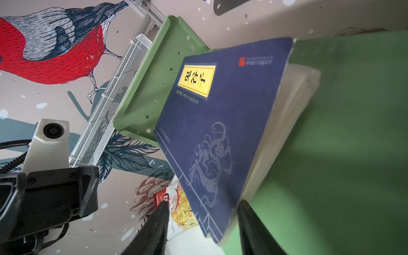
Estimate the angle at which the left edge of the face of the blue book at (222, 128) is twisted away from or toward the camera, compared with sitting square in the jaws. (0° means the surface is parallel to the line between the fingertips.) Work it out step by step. Normal (right, down, forward): [-0.82, -0.17, -0.55]
Line between the fingertips: [1.00, 0.01, 0.00]
Result: away by 55 deg
